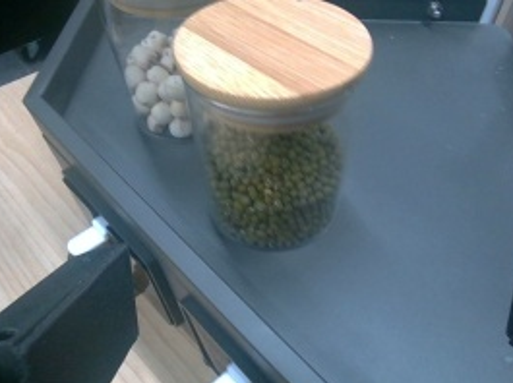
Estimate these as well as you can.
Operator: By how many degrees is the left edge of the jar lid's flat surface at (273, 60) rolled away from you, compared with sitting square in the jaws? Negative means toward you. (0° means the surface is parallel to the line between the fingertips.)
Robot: 0
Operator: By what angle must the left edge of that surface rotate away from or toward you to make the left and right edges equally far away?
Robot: turn it 2 deg toward me
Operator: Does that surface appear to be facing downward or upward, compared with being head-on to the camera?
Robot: up
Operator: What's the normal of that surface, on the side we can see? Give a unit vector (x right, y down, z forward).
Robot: [-0.05, -0.66, -0.75]
